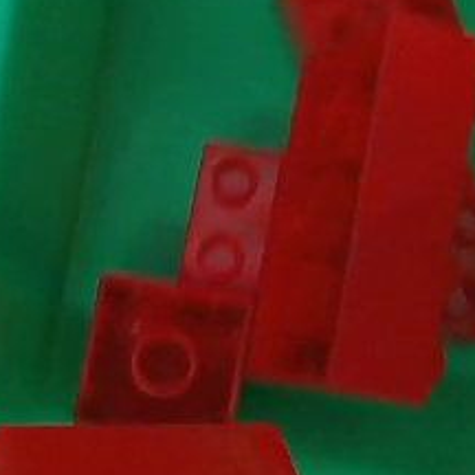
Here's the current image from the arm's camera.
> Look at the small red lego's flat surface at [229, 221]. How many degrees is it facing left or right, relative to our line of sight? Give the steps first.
Normal (right, down, forward): [-0.12, -0.20, -0.97]
Result: 8 degrees left
